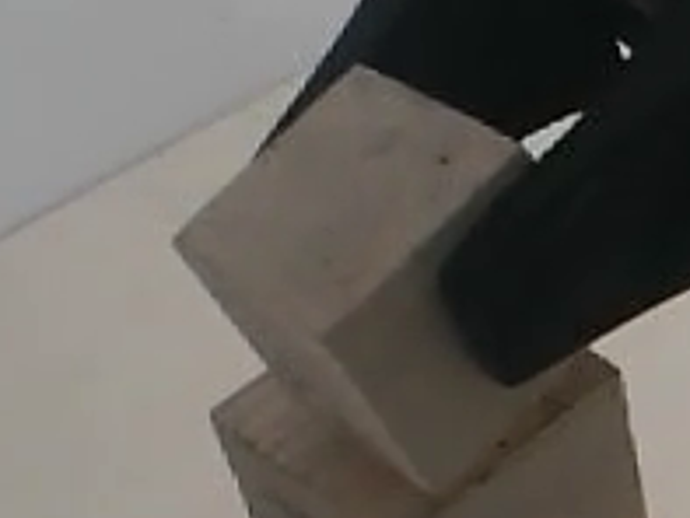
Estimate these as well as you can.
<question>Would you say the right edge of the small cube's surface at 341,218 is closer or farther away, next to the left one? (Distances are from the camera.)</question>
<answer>closer</answer>
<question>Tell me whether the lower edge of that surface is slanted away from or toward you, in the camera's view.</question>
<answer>toward</answer>
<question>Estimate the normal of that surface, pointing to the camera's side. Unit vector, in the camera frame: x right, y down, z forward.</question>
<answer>x=-0.54, y=-0.56, z=-0.63</answer>
